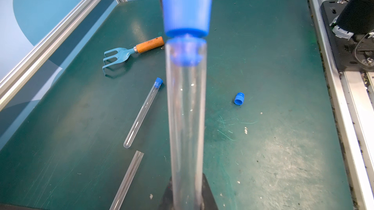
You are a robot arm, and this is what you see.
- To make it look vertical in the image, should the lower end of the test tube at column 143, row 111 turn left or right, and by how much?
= Turn it right by 27°
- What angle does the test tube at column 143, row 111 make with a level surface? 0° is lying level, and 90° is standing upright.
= 1°
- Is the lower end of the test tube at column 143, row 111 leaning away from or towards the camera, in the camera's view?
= Towards the camera
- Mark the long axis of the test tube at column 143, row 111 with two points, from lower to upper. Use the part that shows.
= column 125, row 147 and column 160, row 78
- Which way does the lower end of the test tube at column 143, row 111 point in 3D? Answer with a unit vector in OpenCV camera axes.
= x=-0.34, y=0.86, z=-0.38
